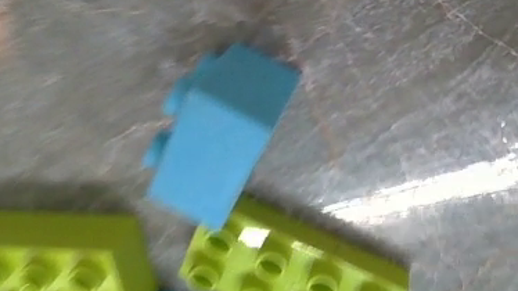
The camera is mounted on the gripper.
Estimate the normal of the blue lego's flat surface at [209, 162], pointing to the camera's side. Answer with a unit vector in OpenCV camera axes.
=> (-0.27, 0.48, -0.84)
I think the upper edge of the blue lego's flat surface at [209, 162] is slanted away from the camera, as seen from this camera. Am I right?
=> no
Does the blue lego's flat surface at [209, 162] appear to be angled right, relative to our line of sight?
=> no
